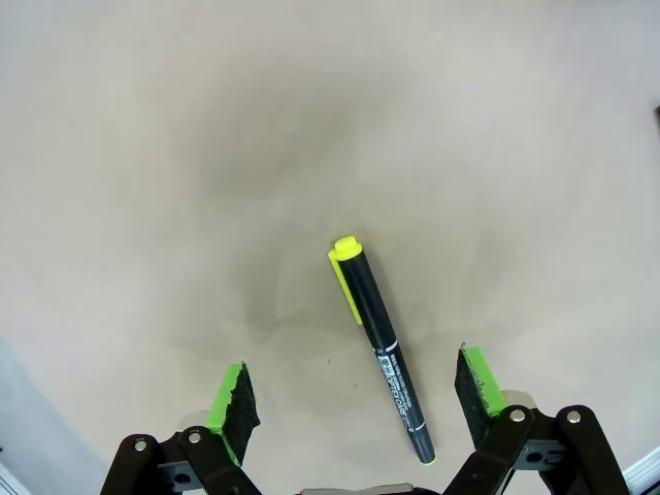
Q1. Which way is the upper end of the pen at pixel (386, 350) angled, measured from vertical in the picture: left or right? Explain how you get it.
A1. Ends: upper (338, 239); lower (432, 462)
Result: Left

